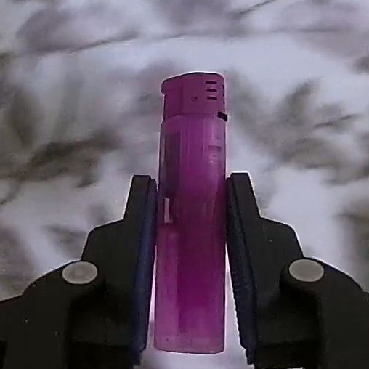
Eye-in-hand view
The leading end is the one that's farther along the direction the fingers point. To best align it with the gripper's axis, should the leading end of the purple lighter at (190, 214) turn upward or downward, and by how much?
Turn it down by 50 degrees.

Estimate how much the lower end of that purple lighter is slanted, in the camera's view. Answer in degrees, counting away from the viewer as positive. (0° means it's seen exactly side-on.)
-7

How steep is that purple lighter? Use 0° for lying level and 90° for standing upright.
10 degrees.

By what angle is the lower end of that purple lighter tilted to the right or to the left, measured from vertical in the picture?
Left by 2 degrees.

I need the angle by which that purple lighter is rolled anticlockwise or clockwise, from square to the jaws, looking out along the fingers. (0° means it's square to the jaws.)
Clockwise by 3 degrees.

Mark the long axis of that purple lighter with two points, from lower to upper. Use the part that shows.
(185, 353) and (195, 72)

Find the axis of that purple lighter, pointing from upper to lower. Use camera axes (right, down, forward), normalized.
(-0.04, 0.98, -0.18)

